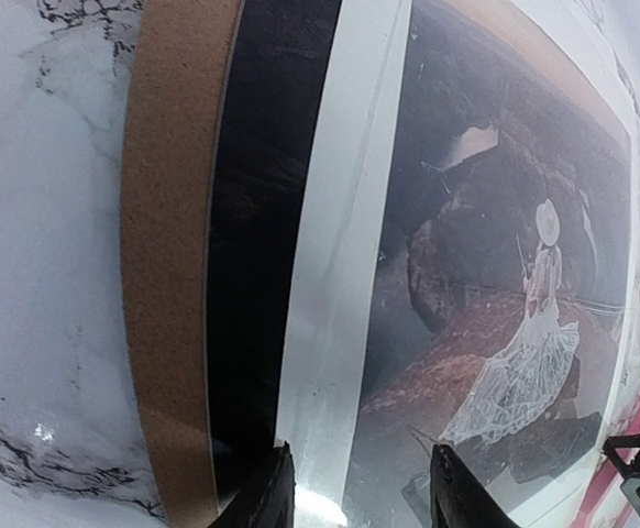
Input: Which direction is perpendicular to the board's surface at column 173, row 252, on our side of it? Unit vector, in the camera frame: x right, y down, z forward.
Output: [0.44, 0.07, -0.90]
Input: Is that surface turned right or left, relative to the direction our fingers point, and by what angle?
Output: Right by 34 degrees
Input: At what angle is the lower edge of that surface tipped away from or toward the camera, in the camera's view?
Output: Away by 2 degrees
